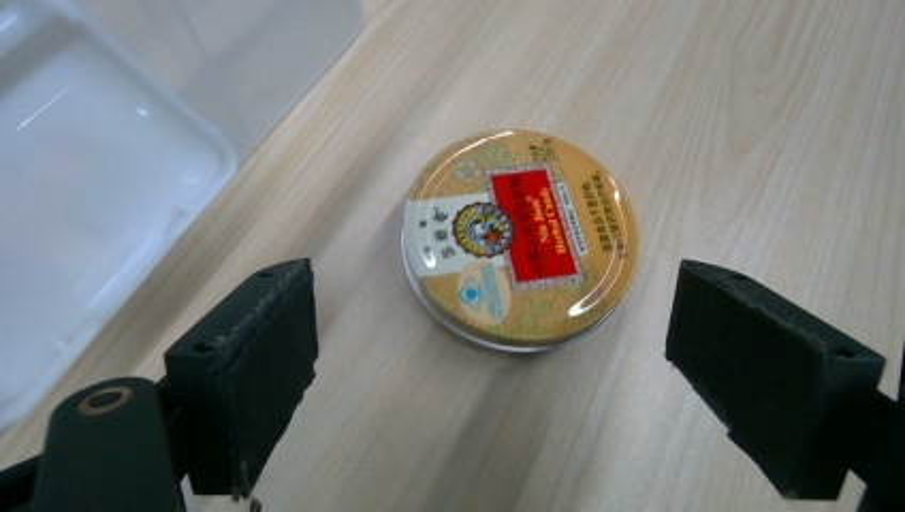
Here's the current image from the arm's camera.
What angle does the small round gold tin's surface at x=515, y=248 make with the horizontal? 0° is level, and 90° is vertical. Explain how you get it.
Normal (right, down, forward): (0.05, -0.40, -0.92)
Up: (0.04, -0.39, -0.92)
Result: 1 degree

